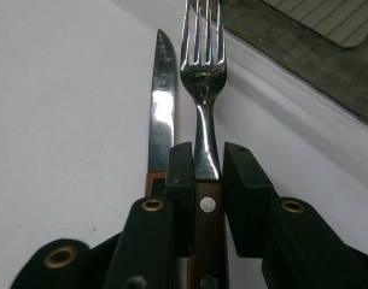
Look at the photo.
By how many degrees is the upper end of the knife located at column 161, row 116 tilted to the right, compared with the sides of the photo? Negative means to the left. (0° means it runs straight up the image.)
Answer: 4
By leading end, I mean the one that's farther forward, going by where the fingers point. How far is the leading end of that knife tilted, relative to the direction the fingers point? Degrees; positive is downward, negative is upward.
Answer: -44
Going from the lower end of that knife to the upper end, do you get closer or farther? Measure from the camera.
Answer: Farther
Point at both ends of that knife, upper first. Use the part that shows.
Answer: column 168, row 31 and column 155, row 196
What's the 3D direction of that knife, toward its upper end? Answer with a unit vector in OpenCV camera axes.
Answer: [0.03, -0.88, 0.47]
